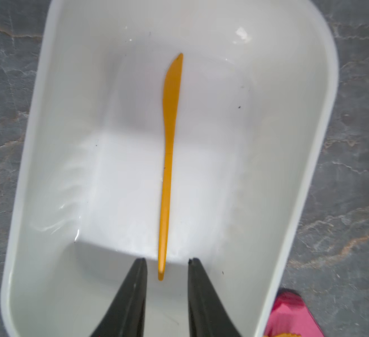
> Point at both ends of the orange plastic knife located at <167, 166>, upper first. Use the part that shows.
<174, 53> and <161, 280>
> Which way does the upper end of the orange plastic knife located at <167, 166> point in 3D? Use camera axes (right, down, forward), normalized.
(0.07, -0.99, -0.11)
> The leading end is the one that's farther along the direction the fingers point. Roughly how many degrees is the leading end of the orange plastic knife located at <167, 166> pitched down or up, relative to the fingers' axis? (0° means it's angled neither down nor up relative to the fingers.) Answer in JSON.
{"direction": "up", "degrees": 69}
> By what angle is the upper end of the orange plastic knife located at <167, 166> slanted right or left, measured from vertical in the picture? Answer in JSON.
{"direction": "right", "degrees": 3}
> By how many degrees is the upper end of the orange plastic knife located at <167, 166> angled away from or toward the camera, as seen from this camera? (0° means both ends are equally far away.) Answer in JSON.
{"direction": "toward", "degrees": 8}
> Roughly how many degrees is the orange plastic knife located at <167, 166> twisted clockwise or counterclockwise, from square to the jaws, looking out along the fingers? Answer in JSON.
{"direction": "clockwise", "degrees": 4}
